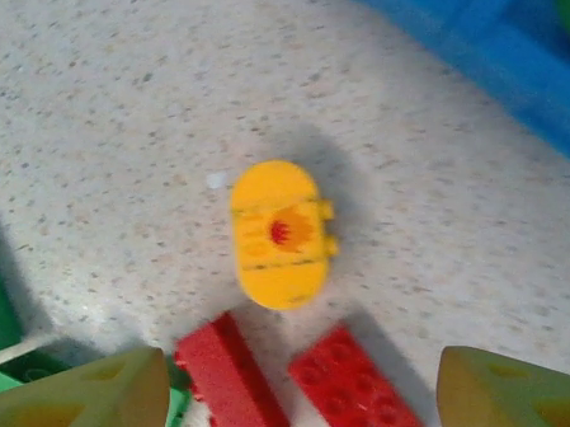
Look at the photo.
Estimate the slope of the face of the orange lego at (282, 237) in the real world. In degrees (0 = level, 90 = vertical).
1 degree
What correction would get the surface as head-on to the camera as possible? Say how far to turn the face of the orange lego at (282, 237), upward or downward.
0 degrees
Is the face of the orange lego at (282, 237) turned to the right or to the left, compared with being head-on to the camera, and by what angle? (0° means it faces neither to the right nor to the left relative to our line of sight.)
6 degrees left
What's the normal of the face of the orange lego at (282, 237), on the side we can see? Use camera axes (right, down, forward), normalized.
[-0.11, -0.04, -0.99]
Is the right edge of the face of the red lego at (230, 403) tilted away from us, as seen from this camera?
no
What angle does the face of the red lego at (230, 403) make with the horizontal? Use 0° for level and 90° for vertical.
2 degrees
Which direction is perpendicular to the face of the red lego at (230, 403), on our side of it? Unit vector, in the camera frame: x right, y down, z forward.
[-0.14, -0.01, -0.99]
